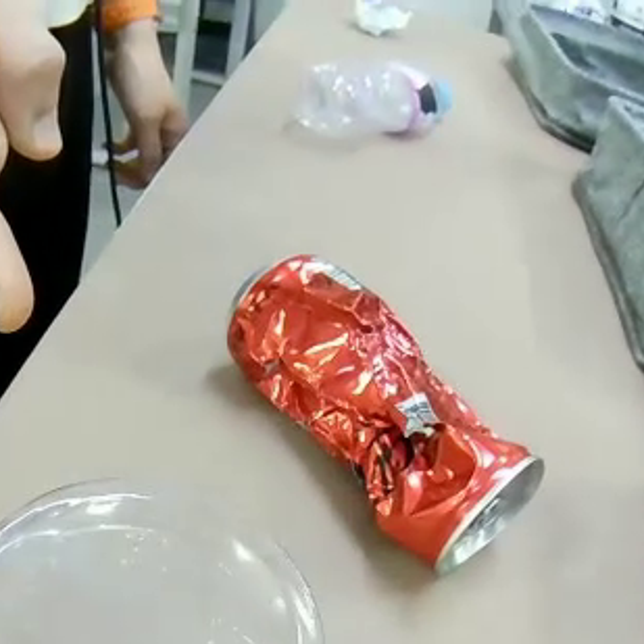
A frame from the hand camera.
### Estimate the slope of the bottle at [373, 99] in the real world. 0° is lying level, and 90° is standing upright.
1°

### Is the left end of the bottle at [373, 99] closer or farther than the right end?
closer

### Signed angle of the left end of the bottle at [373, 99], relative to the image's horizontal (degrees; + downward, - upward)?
-1

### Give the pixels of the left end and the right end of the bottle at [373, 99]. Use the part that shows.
[295, 99] and [451, 103]

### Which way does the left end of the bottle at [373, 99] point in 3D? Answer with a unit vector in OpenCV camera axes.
x=-0.79, y=0.17, z=-0.58

